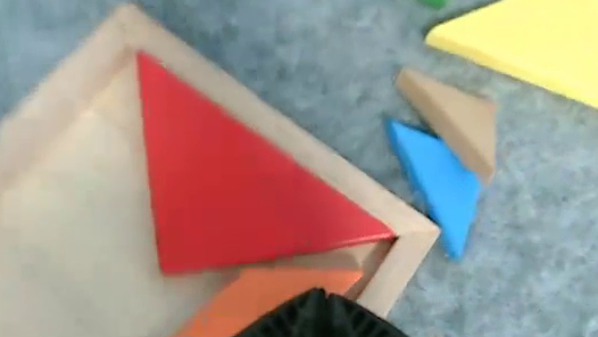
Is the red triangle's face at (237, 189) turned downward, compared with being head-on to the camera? No
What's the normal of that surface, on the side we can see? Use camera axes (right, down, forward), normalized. (0.03, -0.29, -0.96)
